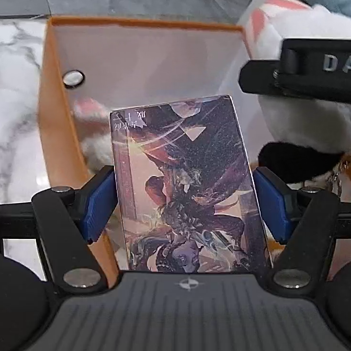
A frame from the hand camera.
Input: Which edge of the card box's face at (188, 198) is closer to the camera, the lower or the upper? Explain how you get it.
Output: Normal (right, down, forward): [-0.12, -0.23, -0.97]
Result: the lower edge
